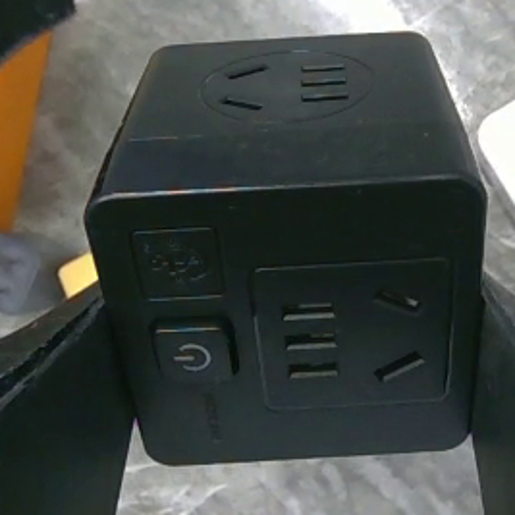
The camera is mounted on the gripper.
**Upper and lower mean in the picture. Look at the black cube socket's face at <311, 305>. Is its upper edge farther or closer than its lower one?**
closer

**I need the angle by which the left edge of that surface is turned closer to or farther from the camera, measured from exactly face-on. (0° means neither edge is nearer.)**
0 degrees

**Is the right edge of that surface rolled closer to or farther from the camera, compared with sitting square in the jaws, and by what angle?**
farther by 2 degrees

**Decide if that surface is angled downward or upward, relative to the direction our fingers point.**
up

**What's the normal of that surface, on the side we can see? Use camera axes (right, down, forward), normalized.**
x=-0.06, y=0.56, z=-0.82

